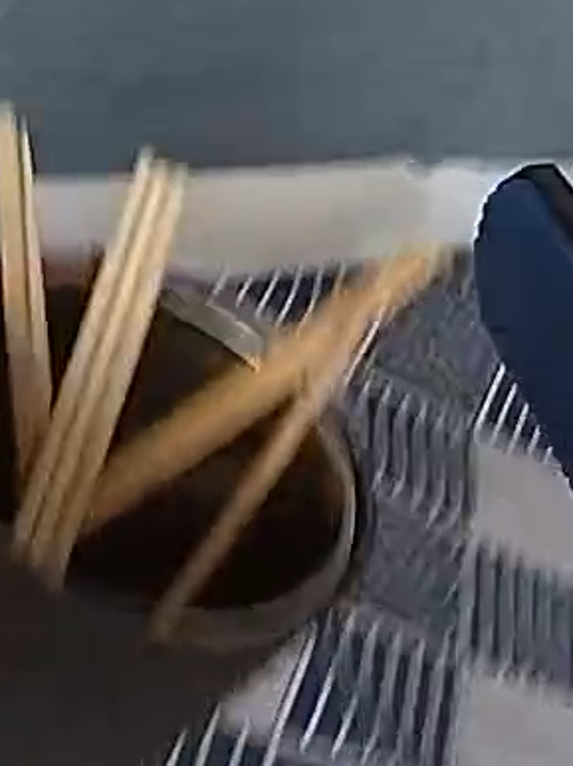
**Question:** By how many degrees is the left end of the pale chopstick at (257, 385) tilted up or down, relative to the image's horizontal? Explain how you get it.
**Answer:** Ends: left (71, 513); right (435, 245)
Result: down by 36°

